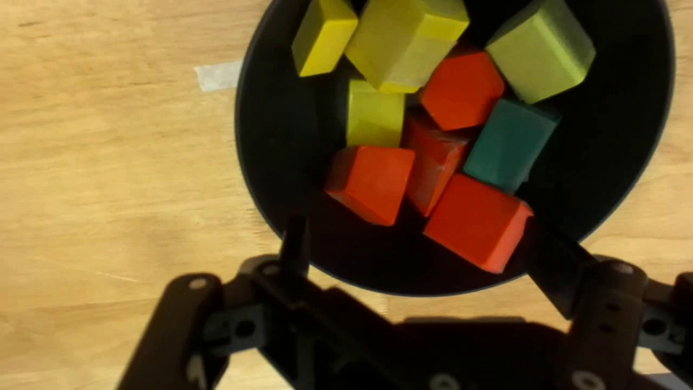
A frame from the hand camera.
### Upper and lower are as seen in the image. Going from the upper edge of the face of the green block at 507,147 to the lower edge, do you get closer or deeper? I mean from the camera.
deeper

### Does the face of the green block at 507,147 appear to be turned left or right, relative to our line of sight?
left

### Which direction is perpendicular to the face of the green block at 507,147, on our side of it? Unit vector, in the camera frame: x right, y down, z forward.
x=-0.56, y=0.31, z=-0.77

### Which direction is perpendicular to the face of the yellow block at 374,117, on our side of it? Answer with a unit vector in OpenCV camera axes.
x=0.01, y=0.53, z=-0.85

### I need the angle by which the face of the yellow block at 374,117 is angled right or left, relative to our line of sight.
4° right

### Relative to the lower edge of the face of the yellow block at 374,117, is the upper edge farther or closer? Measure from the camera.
closer

